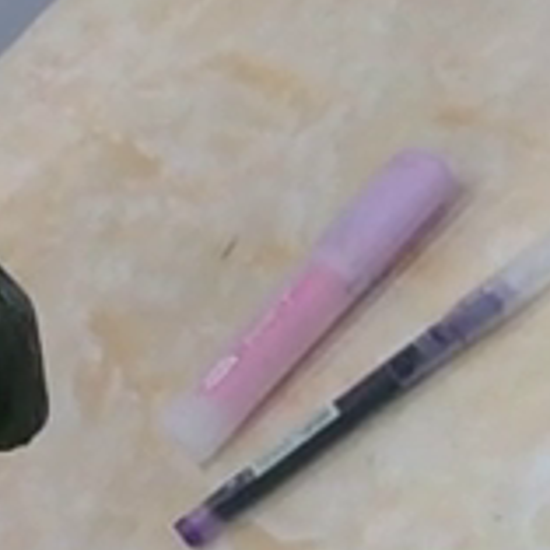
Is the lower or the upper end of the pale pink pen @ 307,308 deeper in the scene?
the upper end
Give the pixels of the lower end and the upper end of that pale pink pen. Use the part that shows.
181,449 and 440,159
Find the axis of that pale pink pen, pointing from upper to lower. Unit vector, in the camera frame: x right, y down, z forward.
[-0.64, 0.74, -0.19]
